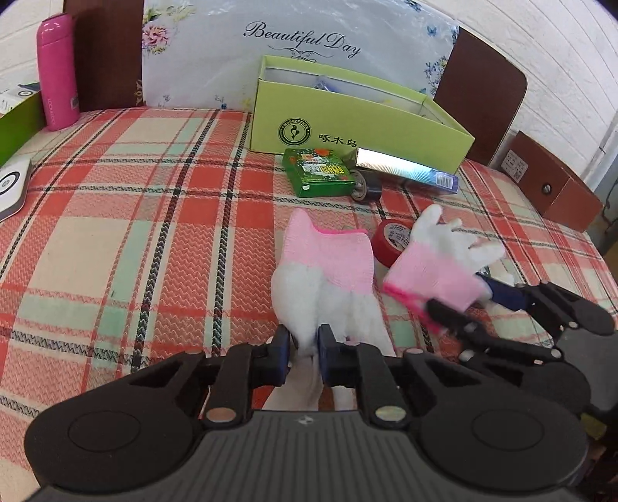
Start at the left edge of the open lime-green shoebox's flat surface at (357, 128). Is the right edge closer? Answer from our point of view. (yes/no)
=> No
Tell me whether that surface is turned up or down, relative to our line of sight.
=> Down
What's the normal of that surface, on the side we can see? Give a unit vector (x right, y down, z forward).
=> (0.09, 0.77, -0.63)
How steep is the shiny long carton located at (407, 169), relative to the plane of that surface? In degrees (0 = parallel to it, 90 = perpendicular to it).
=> 3°
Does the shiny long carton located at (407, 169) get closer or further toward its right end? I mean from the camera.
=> Further
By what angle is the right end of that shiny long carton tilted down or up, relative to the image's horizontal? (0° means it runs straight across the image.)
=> 18° down
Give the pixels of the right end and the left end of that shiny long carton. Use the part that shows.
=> (458, 187) and (355, 154)
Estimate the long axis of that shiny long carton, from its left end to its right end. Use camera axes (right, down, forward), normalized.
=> (0.96, 0.14, 0.23)
